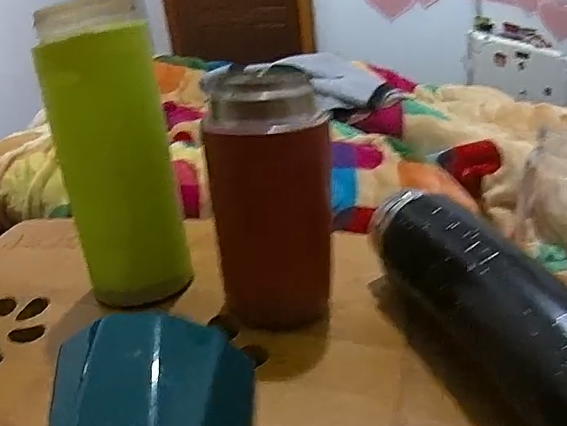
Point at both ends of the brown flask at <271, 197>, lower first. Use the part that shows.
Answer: <274, 331> and <264, 65>
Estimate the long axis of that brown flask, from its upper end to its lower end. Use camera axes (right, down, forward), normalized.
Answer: (0.01, 0.92, 0.39)
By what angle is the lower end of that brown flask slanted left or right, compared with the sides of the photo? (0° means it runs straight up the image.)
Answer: 2° right
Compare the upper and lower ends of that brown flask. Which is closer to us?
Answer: Upper
